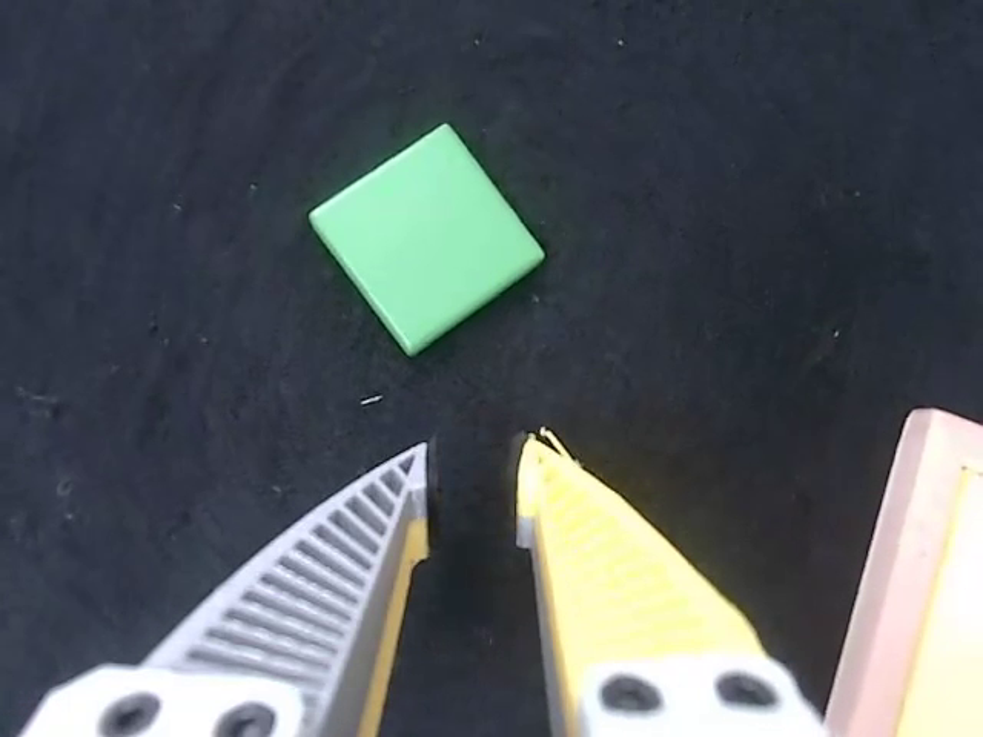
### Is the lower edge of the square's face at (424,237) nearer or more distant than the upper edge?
nearer

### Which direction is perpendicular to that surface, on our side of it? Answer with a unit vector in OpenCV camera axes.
[0.13, -0.08, -0.99]

